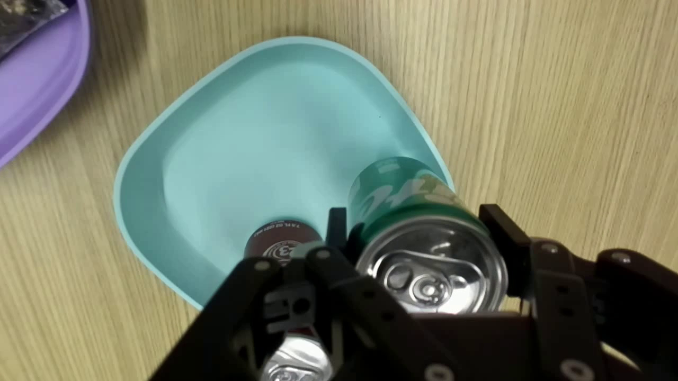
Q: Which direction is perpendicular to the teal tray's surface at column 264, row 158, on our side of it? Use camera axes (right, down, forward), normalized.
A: x=0.13, y=0.41, z=-0.90
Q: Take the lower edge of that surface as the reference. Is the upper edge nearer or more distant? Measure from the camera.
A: Nearer.
